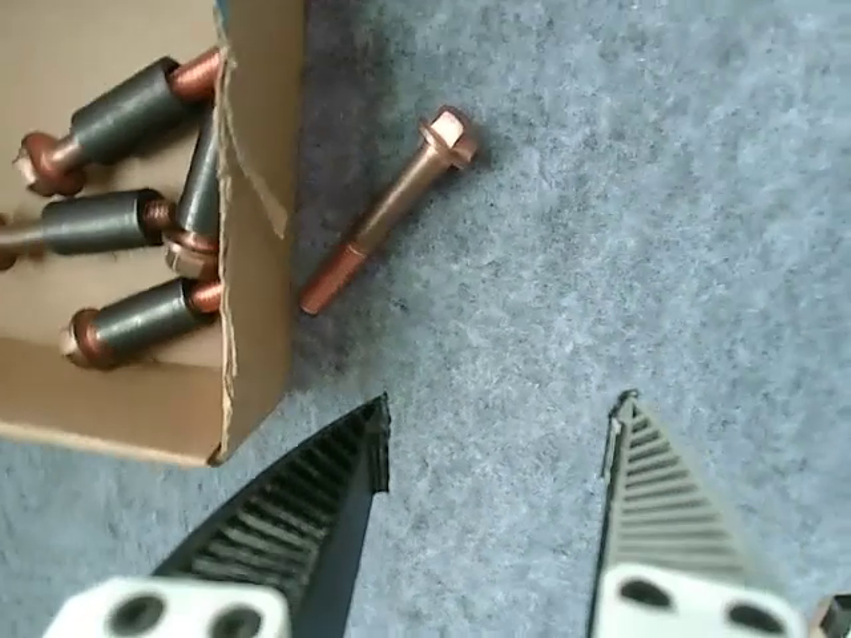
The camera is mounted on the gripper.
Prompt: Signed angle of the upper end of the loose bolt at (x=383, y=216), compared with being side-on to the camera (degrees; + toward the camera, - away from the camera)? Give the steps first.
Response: Ends: upper (x=468, y=118); lower (x=302, y=310)
Axis, lower to upper (right, down, forward): (0.65, -0.66, -0.37)
Result: 18

